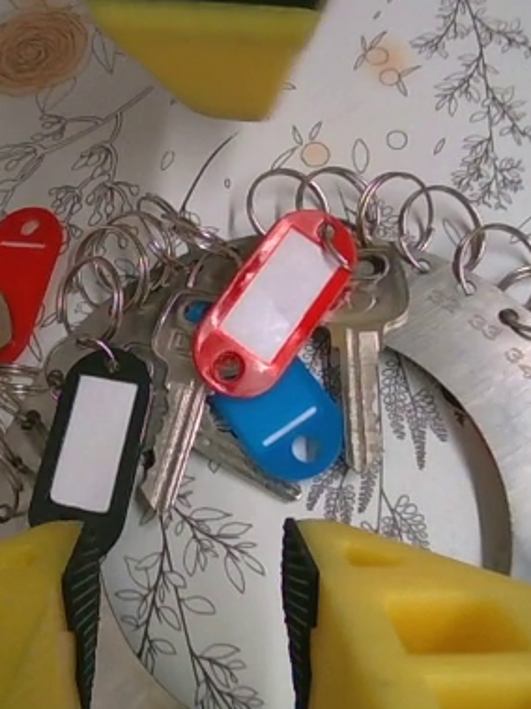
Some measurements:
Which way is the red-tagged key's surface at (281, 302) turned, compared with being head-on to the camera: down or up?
Up.
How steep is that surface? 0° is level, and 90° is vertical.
15 degrees.
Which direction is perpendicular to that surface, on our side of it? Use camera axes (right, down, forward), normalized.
(0.07, -0.16, -0.98)
